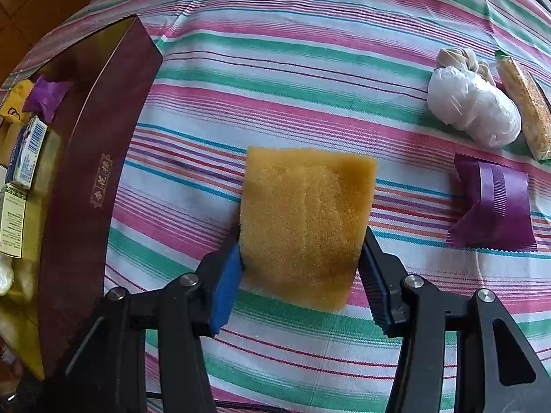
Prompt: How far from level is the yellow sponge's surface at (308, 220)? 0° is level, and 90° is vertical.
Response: 17°

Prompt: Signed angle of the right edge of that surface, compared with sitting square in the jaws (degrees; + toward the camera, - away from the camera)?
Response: 5

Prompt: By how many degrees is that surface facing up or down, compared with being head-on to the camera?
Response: 5° down

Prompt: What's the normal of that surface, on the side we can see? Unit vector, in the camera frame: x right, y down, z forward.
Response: [-0.18, 0.03, -0.98]

